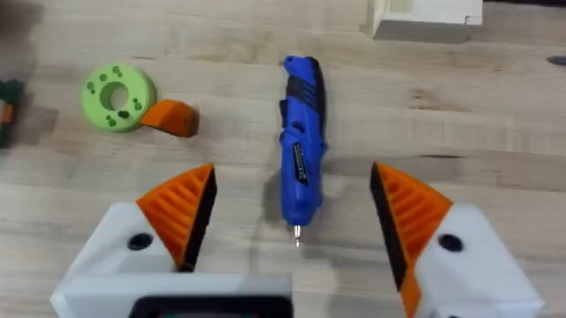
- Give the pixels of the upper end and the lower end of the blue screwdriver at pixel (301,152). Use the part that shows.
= (307,56) and (295,246)
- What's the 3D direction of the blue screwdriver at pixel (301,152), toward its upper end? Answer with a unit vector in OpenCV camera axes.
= [0.07, -0.99, 0.12]
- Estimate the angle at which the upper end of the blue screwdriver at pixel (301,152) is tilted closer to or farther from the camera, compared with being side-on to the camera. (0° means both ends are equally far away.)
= Farther from the camera by 9 degrees
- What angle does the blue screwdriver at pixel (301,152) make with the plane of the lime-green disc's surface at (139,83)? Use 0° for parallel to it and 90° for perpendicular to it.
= 3 degrees
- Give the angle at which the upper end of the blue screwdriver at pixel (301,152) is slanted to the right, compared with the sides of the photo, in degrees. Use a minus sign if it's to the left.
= 4
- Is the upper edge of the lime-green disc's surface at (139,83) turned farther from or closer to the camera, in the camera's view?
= Farther from the camera
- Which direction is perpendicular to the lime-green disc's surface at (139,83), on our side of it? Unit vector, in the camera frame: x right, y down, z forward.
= [-0.06, -0.08, -1.00]
